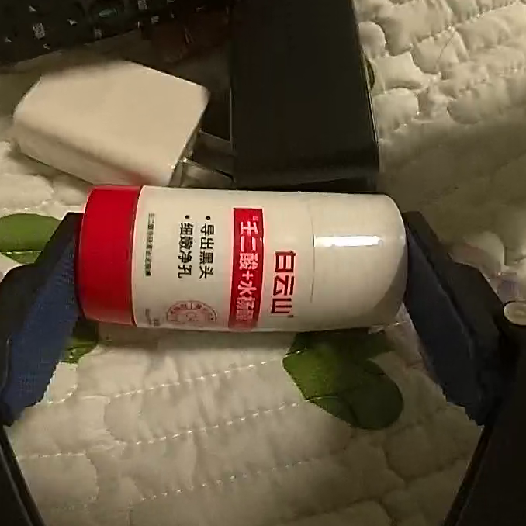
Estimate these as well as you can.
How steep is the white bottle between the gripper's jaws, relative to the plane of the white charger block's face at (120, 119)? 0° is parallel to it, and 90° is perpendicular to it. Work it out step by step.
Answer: Ends: right (406, 261); left (77, 251)
Axis, left to right (right, down, forward): (0.99, 0.02, 0.12)
Other normal: (0.17, -0.32, -0.93)
Result: 3 deg
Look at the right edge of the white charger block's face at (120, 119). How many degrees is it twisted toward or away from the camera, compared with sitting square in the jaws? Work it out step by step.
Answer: Normal (right, down, forward): (0.17, -0.32, -0.93)
Line between the fingertips: (1.00, -0.01, 0.06)
Result: 7 deg away
